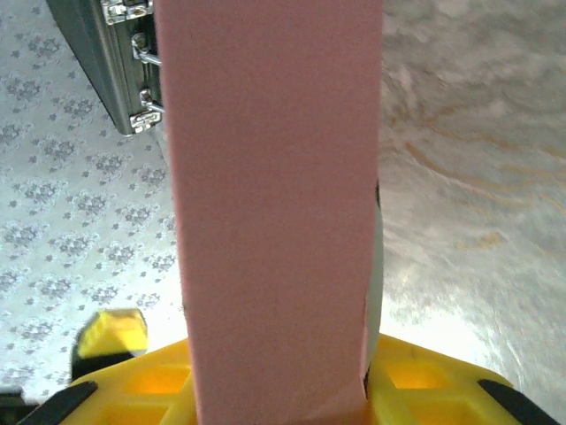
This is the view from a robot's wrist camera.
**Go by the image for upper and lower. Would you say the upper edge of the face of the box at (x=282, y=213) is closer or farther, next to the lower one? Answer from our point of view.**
Closer.

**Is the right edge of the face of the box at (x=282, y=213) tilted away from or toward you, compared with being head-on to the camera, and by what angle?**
6° away from me.

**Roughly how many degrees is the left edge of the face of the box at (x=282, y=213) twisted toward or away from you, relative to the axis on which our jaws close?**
6° toward me.

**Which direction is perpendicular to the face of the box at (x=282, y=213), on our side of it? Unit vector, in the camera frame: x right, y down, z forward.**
[0.10, 0.20, -0.98]

